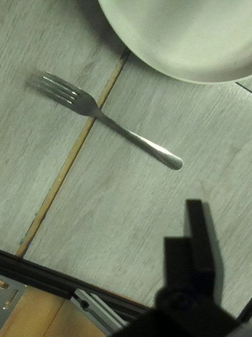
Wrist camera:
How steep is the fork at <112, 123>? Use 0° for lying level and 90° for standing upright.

0 degrees.

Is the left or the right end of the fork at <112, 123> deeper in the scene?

Right.

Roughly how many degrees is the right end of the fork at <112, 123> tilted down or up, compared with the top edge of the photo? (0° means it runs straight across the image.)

33 degrees down.

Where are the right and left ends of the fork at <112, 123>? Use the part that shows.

<181, 167> and <39, 76>

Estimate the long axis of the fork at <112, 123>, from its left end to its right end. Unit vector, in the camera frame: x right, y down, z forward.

x=0.83, y=0.50, z=0.27

